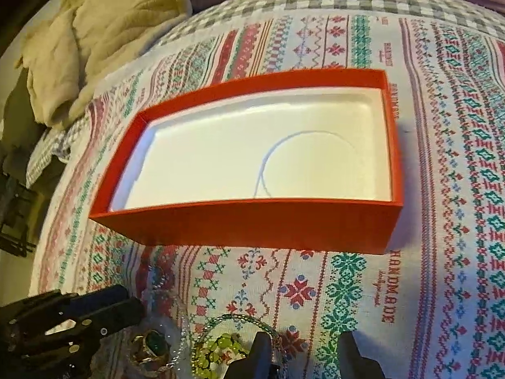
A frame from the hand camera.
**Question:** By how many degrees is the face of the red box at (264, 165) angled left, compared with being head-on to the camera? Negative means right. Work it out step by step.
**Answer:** Normal (right, down, forward): [-0.36, -0.43, -0.83]
Result: 21

